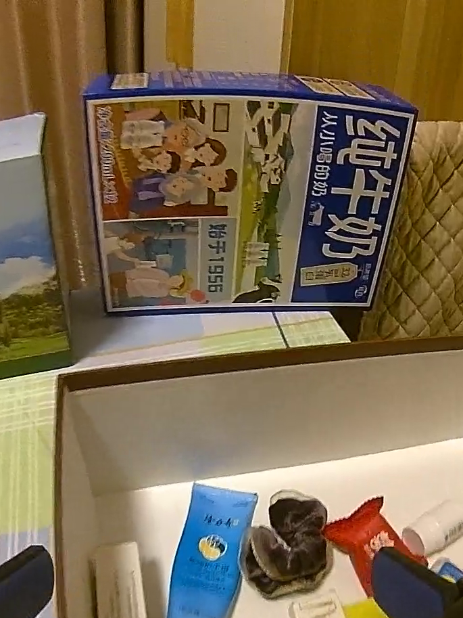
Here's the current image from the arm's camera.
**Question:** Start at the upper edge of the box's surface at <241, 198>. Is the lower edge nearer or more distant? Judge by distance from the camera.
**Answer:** More distant

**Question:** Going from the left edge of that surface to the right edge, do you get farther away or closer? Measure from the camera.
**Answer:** Farther away

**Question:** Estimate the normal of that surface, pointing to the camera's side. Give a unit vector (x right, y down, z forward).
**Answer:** x=0.13, y=0.58, z=-0.81

